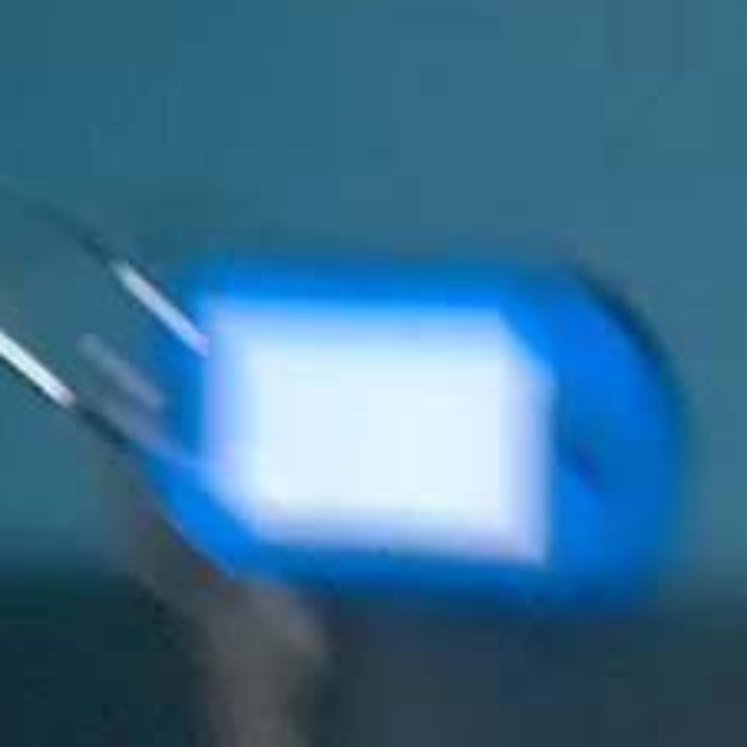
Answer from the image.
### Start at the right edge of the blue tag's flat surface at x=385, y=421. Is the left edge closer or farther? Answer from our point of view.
farther

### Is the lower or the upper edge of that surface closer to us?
lower

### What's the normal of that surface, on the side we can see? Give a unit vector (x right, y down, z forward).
x=-0.72, y=-0.25, z=-0.64

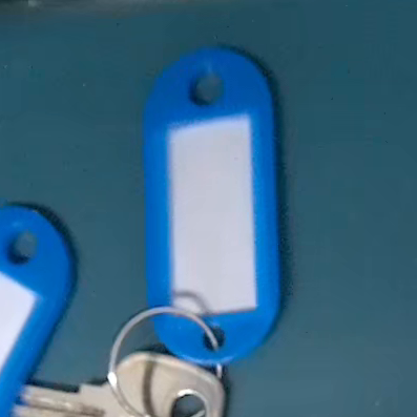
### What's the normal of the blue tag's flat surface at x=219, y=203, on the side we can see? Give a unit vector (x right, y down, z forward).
x=-0.28, y=-0.34, z=-0.90

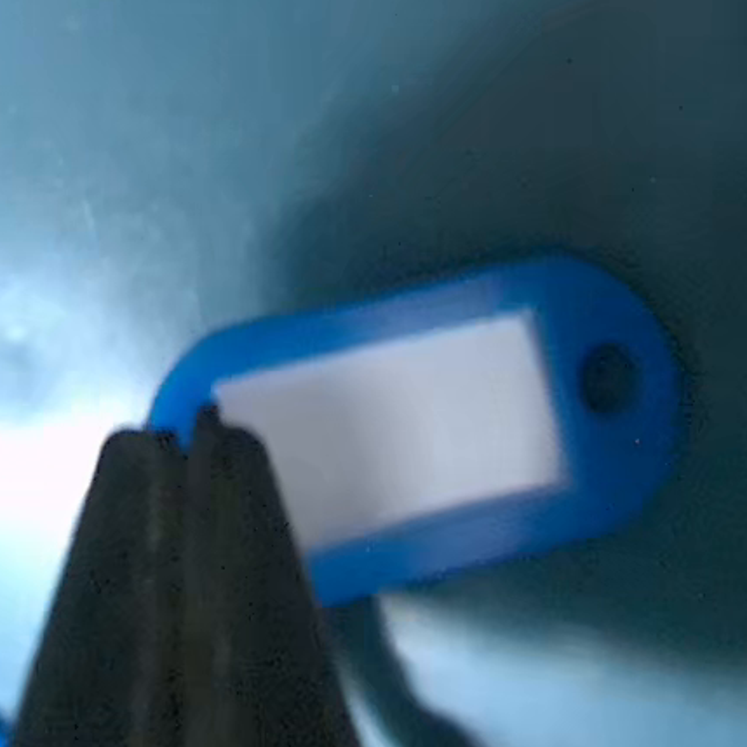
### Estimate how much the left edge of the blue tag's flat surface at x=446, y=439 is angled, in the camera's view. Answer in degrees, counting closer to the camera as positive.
3

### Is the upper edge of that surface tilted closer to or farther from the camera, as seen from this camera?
closer

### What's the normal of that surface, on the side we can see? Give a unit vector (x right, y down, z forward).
x=-0.01, y=0.29, z=-0.96

